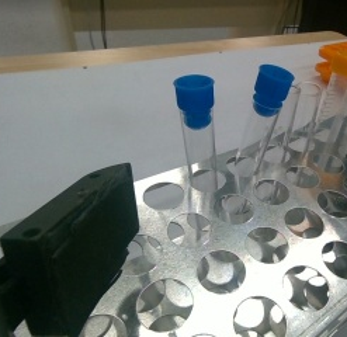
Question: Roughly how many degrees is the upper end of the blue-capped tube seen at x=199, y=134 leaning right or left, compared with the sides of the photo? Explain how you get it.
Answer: Ends: upper x=193, y=74; lower x=204, y=192
Result: 5° left

